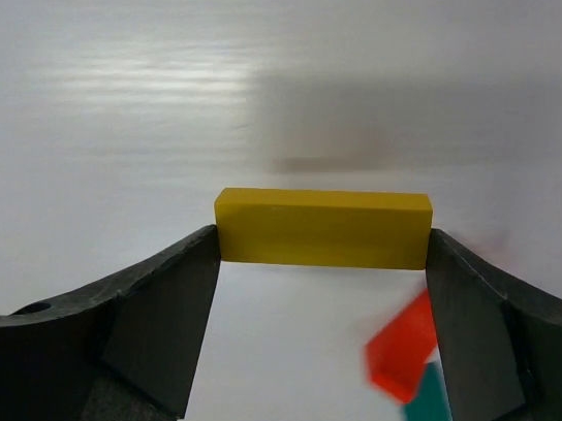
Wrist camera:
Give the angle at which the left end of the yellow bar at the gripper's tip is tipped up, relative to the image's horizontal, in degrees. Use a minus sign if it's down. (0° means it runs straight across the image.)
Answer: 1
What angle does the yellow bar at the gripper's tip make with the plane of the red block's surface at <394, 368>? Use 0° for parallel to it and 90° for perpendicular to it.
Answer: 10 degrees
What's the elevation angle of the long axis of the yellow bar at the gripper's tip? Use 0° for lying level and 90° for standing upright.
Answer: 5 degrees
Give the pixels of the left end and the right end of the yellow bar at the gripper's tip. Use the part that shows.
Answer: <214, 228> and <432, 231>
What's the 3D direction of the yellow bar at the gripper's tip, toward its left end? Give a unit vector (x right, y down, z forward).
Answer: x=-0.98, y=-0.02, z=0.21
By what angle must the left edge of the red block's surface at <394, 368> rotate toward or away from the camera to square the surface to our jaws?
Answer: Turn it toward the camera by 13 degrees
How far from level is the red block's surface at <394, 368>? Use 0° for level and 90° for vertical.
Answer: 39 degrees
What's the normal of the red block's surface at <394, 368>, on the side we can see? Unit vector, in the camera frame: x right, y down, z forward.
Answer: x=-0.36, y=-0.23, z=-0.90
